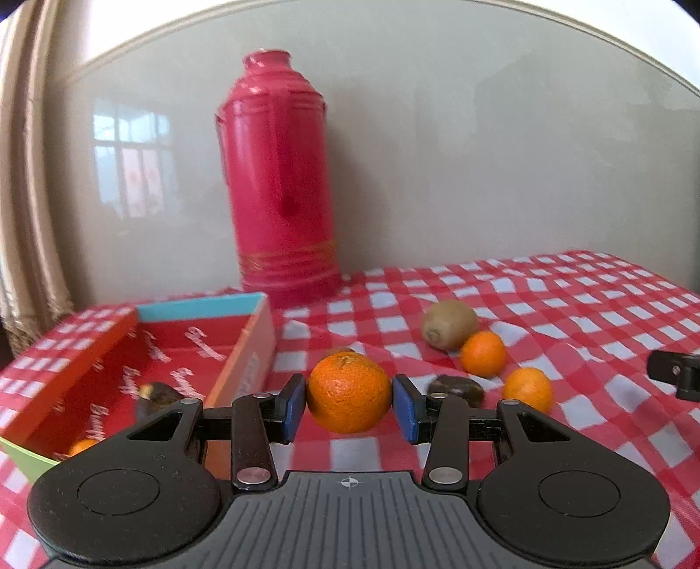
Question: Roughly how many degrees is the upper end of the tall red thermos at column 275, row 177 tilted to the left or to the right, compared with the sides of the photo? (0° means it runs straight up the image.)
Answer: 6° left

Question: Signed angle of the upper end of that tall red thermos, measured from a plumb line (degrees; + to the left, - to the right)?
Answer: -1

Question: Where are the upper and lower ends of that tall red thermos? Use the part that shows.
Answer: column 264, row 49 and column 292, row 307

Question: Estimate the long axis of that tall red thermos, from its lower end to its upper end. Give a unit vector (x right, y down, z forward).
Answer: (-0.07, -0.93, -0.36)

